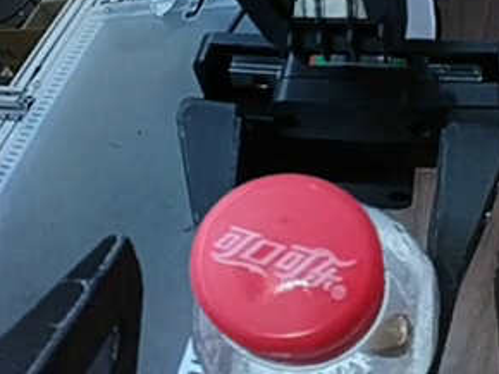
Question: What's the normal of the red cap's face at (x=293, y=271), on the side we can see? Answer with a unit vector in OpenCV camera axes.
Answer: x=-0.17, y=-0.33, z=-0.93

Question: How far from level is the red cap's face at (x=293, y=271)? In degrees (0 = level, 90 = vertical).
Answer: 19°.

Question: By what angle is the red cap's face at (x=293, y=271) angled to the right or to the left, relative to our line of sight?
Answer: Left by 7°.

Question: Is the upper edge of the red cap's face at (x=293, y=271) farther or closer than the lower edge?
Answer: Farther.

